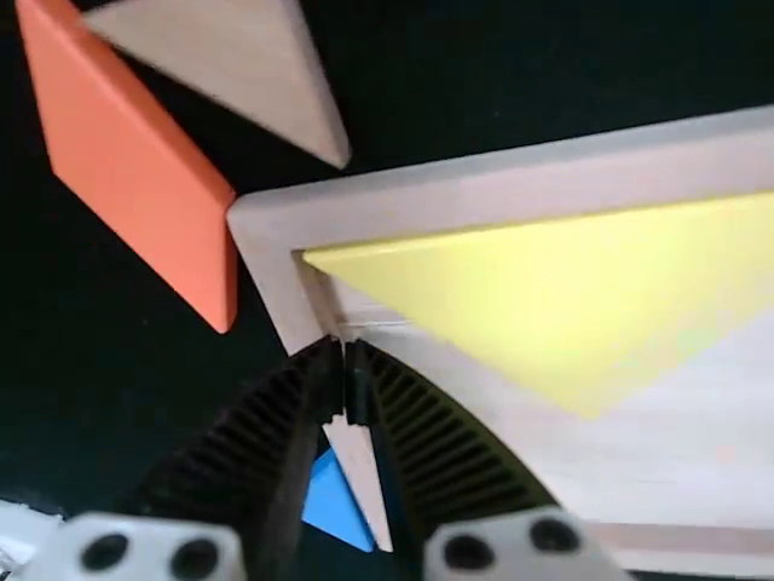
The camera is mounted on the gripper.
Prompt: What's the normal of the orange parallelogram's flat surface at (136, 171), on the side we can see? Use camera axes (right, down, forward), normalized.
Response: [-0.23, 0.60, -0.76]

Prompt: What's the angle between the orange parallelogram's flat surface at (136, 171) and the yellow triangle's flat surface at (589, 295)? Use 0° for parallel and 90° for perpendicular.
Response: 5°

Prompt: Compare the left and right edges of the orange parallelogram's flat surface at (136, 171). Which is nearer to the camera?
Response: right

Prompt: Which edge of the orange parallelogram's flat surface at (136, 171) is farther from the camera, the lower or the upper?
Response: lower

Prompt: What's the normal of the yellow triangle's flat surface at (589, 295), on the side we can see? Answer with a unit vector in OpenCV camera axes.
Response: [-0.16, 0.66, -0.74]

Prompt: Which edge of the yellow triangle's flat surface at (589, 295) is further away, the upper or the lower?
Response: lower

